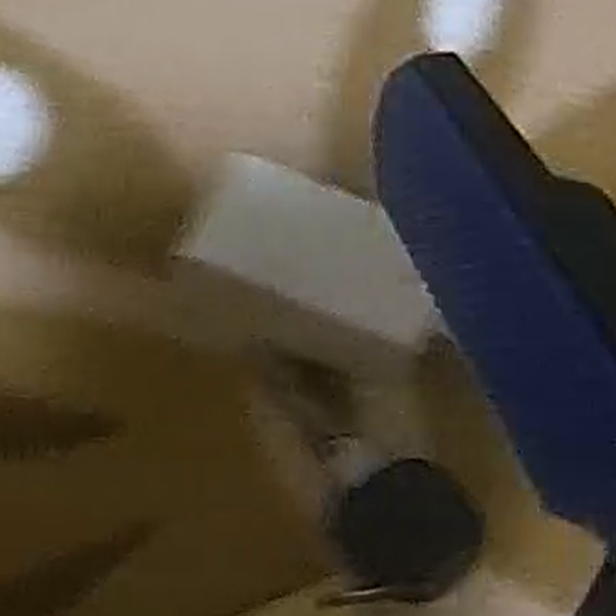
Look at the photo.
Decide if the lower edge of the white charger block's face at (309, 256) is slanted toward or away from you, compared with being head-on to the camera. toward
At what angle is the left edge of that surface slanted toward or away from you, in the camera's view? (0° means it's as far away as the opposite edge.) 8° toward
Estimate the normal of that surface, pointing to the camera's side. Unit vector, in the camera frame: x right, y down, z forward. x=0.14, y=-0.20, z=-0.97
